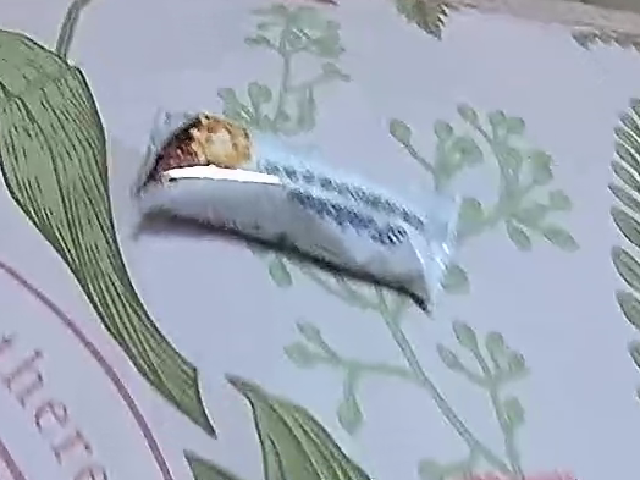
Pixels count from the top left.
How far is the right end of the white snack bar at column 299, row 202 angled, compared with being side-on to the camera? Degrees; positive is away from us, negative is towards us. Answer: 8
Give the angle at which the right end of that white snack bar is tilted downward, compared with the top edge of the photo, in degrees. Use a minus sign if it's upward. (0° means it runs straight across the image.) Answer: 21
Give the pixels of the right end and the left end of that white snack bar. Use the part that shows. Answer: column 447, row 264 and column 148, row 147
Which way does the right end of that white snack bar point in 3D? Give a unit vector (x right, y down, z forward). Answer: x=0.91, y=0.37, z=0.17
